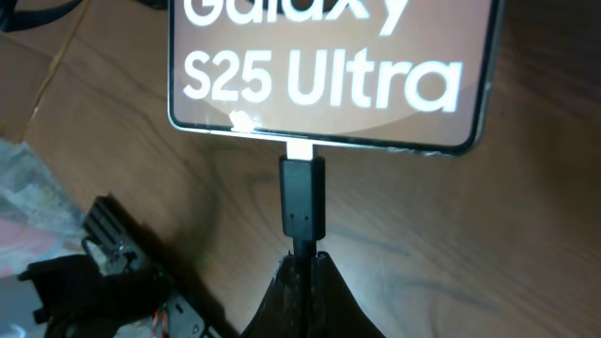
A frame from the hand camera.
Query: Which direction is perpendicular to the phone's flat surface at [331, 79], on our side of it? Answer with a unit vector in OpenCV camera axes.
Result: (-0.30, 0.16, -0.94)
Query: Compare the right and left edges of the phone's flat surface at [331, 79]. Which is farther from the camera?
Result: Left.
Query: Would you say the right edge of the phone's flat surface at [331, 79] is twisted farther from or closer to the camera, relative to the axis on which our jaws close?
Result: Closer.
